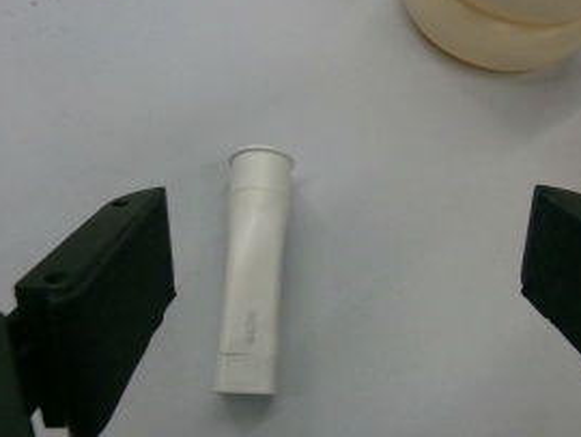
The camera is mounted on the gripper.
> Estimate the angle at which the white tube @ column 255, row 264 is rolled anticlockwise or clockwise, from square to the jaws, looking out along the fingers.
Clockwise by 4°
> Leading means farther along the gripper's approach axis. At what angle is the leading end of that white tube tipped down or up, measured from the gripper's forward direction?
Up by 47°
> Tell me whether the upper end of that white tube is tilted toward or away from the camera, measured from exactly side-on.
Away
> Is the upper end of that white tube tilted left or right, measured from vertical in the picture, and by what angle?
Right by 6°
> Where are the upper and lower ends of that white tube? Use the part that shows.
column 267, row 145 and column 242, row 393
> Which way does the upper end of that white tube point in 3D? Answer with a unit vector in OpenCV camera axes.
(0.06, -0.94, 0.35)
